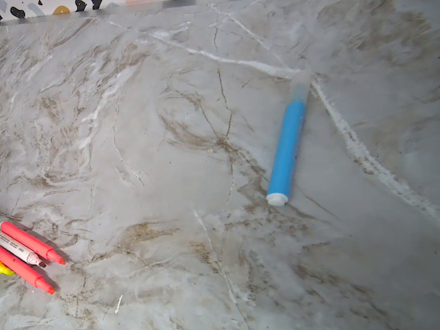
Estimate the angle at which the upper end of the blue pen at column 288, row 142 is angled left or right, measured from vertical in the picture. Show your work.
Ends: upper column 303, row 70; lower column 275, row 205
Result: right by 12 deg
